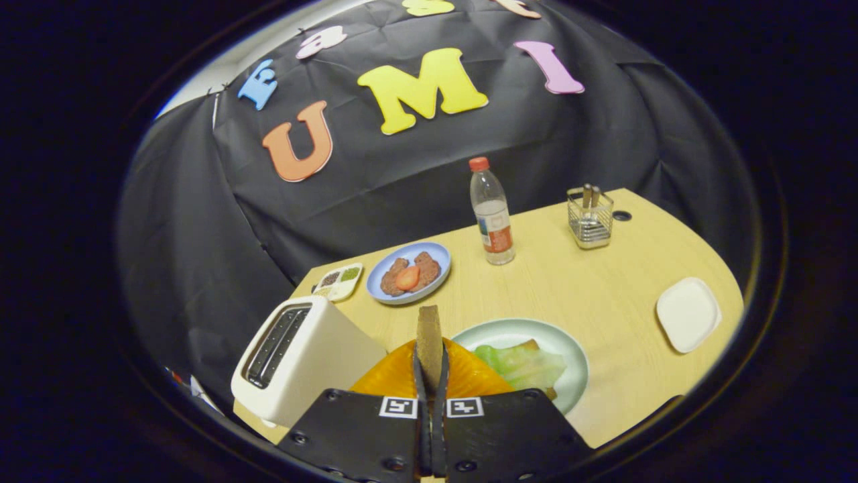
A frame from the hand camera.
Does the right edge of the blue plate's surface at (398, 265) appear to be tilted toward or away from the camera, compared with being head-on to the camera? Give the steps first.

Normal (right, down, forward): [-0.36, -0.80, -0.48]
Result: Toward.

